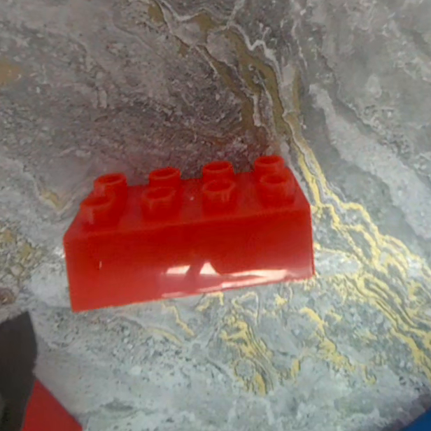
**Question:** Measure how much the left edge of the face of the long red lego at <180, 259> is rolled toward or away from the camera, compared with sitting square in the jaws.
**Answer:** Toward by 5°

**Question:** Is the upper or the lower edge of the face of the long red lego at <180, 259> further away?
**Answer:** Lower

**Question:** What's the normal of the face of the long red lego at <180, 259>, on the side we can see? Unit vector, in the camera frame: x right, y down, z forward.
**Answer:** (0.01, 0.39, -0.92)

